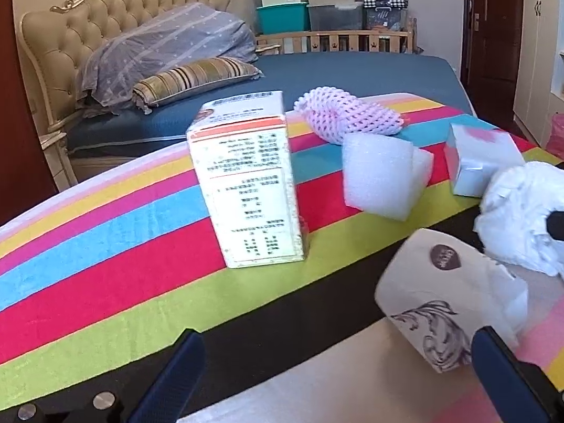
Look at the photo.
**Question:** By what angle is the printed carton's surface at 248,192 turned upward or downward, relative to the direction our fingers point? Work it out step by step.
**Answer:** Normal (right, down, forward): [0.01, 0.59, -0.81]
Fingers: [0.16, -0.18, 0.97]
Result: 27 deg down.

